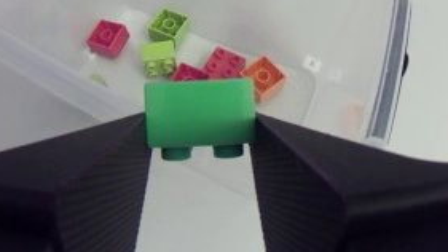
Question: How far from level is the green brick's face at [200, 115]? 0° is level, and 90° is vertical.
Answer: 24 deg

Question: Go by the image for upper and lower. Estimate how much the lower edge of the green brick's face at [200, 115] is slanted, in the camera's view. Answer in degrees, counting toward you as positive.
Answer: -1

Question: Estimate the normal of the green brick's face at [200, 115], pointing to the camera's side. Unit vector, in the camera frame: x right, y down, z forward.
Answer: (0.06, 0.05, -1.00)

